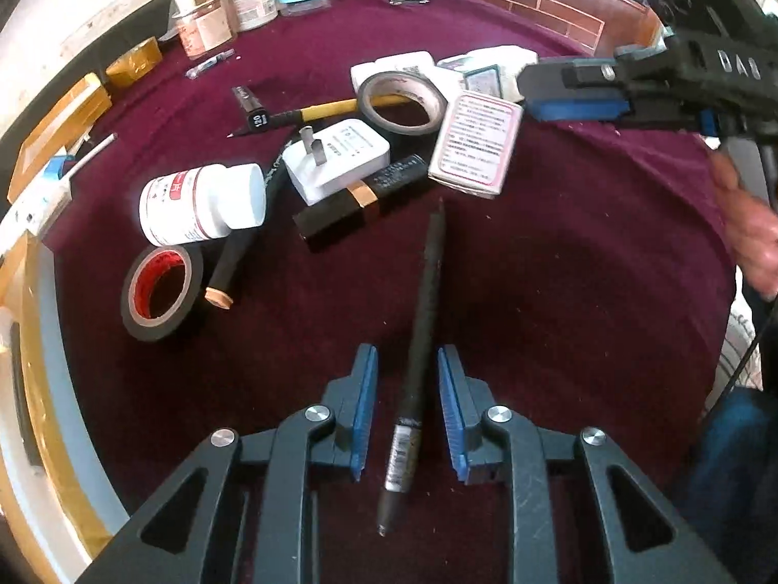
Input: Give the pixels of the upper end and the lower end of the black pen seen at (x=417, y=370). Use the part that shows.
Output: (x=440, y=199) and (x=388, y=536)
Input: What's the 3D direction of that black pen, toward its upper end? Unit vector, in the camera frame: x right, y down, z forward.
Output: (0.18, -0.88, 0.44)
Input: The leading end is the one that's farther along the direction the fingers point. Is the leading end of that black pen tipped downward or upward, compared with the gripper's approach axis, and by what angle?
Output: upward by 44°
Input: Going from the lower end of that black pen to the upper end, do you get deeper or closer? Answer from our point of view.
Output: deeper
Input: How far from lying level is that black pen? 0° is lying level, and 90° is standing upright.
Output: 4°
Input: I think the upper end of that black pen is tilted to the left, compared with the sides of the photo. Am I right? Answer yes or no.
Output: no
